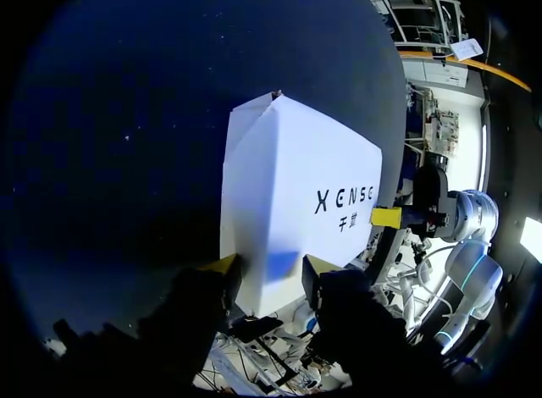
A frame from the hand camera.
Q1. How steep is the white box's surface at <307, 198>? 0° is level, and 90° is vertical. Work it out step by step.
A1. Normal (right, down, forward): [0.65, 0.24, -0.73]
Up: [0.63, 0.27, -0.73]
Result: 2 deg

